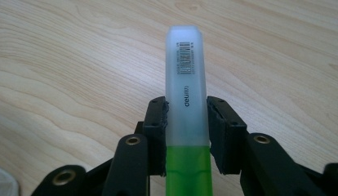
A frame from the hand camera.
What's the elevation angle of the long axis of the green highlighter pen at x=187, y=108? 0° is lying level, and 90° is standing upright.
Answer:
4°
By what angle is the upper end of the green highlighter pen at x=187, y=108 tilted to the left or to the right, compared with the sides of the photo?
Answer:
3° to the left
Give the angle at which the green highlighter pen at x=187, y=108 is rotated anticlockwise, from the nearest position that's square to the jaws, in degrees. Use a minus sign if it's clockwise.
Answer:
2
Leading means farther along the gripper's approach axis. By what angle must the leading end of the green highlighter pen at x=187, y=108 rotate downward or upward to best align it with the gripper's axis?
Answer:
turn it 54° downward
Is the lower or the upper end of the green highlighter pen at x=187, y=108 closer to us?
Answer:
the lower end
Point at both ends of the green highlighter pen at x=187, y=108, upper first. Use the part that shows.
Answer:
x=182, y=25 and x=192, y=195
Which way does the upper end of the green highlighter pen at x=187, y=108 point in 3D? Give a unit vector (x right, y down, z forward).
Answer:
[-0.03, -0.95, 0.31]
